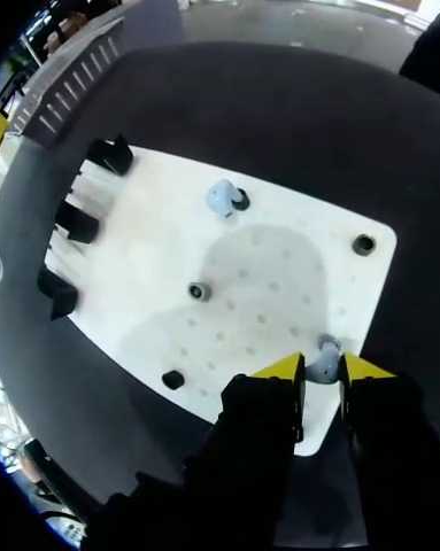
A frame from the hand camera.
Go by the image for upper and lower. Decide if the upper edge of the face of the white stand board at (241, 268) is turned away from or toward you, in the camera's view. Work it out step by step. Normal (right, down, forward): [-0.35, -0.11, -0.93]
Result: Away
